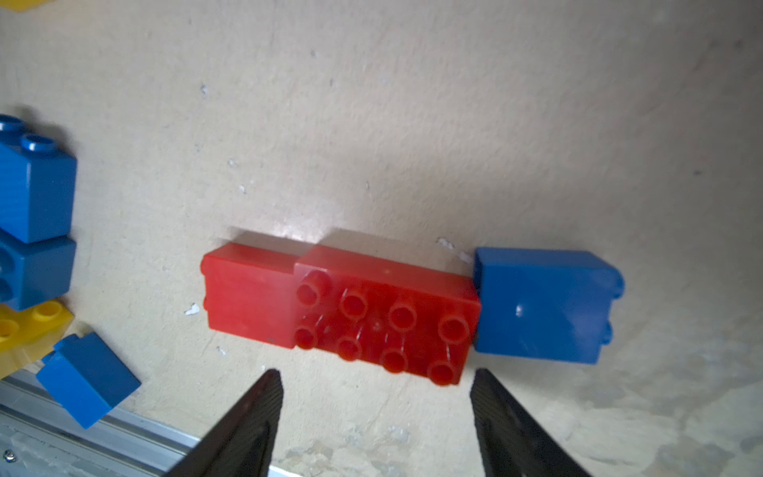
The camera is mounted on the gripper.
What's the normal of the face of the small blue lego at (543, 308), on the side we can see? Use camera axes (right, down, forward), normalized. [-0.17, 0.29, -0.94]
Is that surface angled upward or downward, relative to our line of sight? Downward
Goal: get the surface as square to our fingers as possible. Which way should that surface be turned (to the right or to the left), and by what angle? Turn it to the right by 12°
